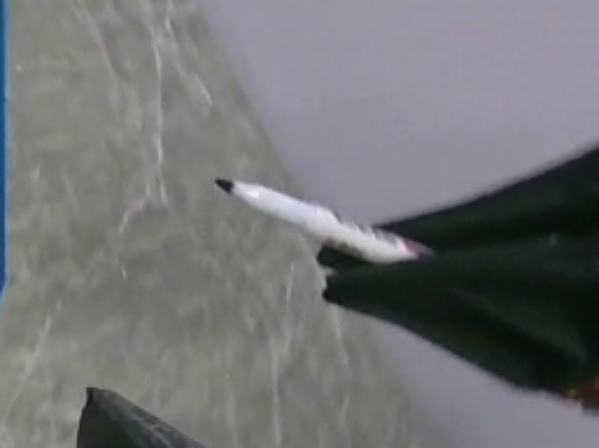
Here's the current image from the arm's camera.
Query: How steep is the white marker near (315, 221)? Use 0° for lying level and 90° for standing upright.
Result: 10 degrees
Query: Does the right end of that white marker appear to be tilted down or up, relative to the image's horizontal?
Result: down
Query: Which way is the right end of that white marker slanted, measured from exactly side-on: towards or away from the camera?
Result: away from the camera
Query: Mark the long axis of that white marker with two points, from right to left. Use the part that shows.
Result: (420, 265) and (218, 180)
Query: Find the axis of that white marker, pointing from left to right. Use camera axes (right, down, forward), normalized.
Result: x=0.74, y=0.34, z=0.58
